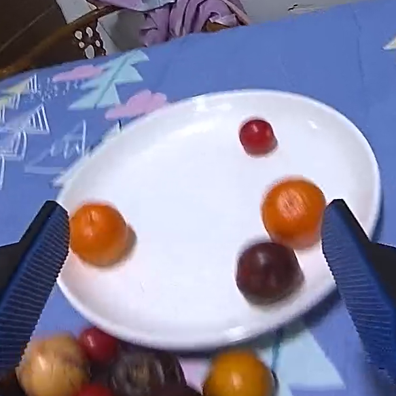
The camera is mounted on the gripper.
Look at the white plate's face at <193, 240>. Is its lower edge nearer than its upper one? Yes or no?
yes
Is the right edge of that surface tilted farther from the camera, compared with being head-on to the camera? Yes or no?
no
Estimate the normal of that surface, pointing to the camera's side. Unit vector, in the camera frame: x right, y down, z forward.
x=-0.25, y=-0.69, z=-0.68
